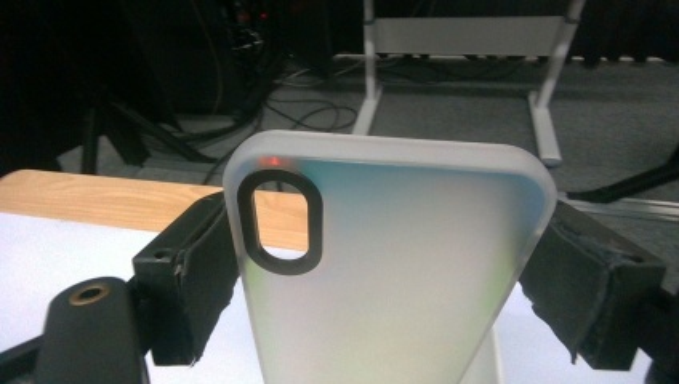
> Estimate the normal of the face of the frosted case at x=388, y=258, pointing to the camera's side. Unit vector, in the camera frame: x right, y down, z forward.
x=-0.03, y=0.53, z=-0.85
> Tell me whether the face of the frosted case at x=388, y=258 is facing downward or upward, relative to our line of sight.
Downward.
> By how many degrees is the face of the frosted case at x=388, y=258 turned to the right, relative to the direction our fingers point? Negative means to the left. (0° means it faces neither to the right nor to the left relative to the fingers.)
-2
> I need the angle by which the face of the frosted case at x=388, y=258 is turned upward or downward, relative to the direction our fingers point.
Downward by 15 degrees.
